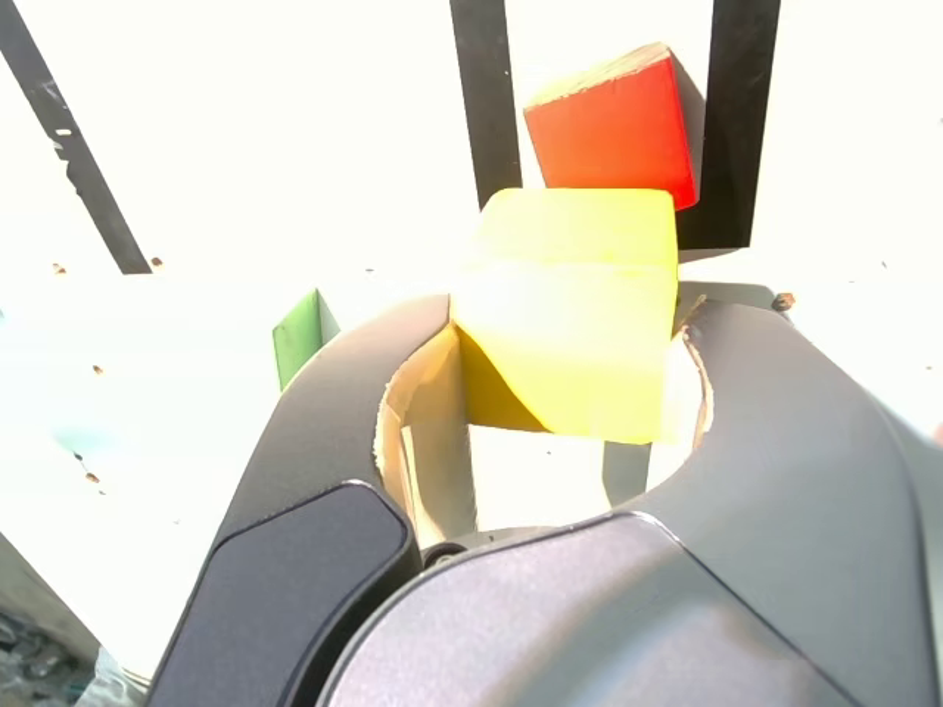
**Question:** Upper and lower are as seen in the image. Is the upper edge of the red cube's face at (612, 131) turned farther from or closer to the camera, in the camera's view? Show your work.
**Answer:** Normal (right, down, forward): x=-0.26, y=0.54, z=-0.80
Result: Closer to the camera.

